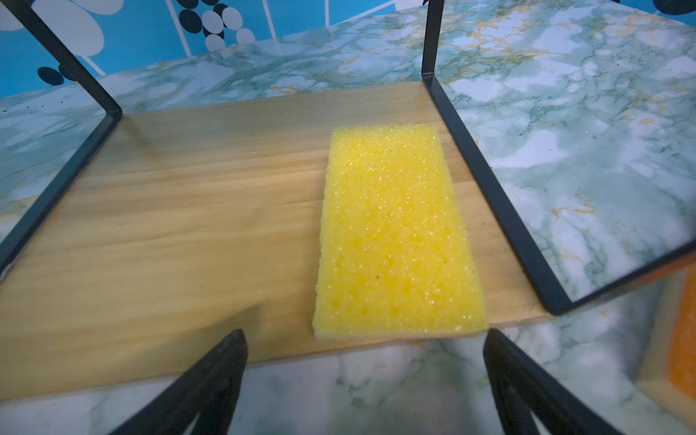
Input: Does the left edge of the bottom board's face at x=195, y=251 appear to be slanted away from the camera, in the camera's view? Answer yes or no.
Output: yes
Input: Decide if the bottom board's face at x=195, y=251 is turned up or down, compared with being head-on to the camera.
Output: up
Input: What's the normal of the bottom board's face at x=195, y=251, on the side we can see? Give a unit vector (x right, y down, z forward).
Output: (-0.10, -0.56, -0.82)
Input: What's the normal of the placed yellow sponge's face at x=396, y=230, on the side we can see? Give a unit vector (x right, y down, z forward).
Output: (-0.09, -0.56, -0.82)
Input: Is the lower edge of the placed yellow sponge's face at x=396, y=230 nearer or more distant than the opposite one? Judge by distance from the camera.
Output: nearer
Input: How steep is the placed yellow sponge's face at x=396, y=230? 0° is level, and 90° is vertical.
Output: 0 degrees
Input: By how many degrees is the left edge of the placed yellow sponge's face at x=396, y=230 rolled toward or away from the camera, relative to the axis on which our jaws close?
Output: 3 degrees away
